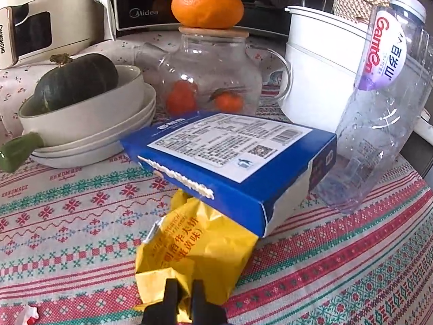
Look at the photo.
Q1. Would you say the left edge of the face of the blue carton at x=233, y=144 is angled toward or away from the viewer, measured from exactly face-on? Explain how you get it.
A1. Normal (right, down, forward): (-0.18, -0.86, -0.48)
Result: away from the viewer

